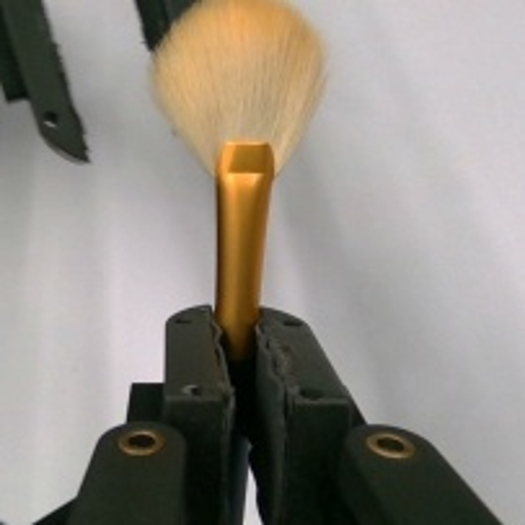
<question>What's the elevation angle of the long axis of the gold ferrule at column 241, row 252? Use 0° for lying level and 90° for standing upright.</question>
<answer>54°</answer>
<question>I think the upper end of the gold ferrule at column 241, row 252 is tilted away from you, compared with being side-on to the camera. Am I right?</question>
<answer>No</answer>
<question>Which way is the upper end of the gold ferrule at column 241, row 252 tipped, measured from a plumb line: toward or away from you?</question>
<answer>Away</answer>
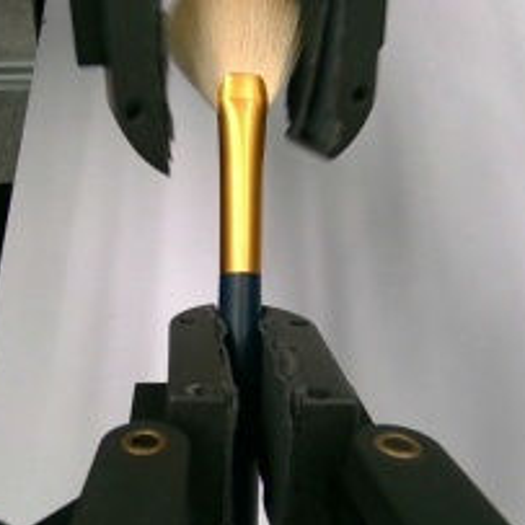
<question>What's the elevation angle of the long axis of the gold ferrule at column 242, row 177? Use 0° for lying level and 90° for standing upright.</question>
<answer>41°</answer>
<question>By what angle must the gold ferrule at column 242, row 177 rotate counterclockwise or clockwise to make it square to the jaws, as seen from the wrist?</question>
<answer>Turn it 2° CW</answer>
